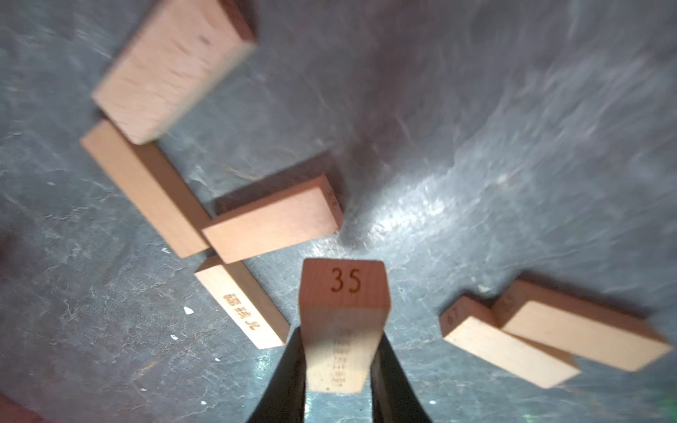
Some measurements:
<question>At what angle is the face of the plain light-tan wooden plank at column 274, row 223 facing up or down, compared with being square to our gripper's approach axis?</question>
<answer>3° down</answer>
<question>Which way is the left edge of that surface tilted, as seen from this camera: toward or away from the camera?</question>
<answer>Away from the camera</answer>
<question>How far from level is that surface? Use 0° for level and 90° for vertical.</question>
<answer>1°</answer>
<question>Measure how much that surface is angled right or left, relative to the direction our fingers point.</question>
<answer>8° left</answer>
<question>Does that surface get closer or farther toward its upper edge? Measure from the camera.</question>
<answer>Closer</answer>
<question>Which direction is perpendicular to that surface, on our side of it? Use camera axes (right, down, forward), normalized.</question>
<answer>[-0.13, 0.51, -0.85]</answer>
